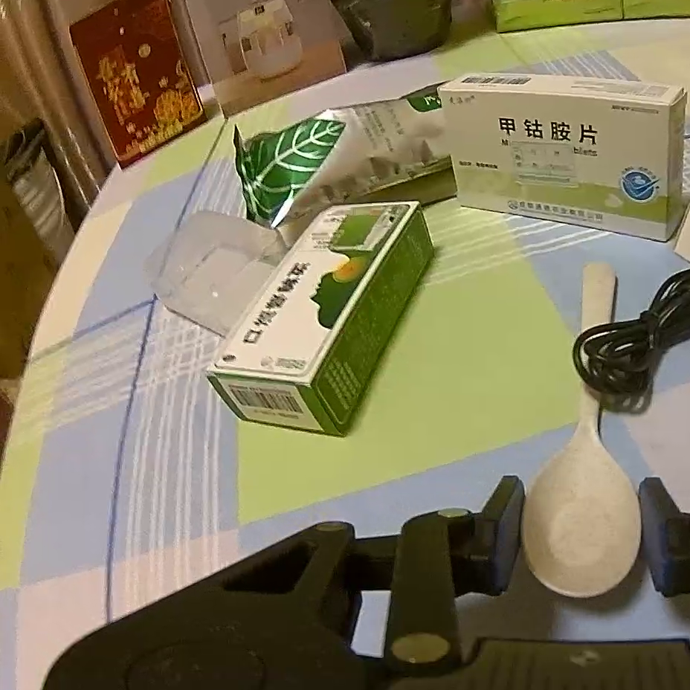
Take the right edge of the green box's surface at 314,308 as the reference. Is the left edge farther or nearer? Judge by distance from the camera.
farther
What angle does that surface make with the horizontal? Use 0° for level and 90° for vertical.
2 deg
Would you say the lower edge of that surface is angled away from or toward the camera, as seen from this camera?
toward
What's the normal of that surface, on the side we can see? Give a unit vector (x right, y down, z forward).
[-0.35, -0.69, -0.64]
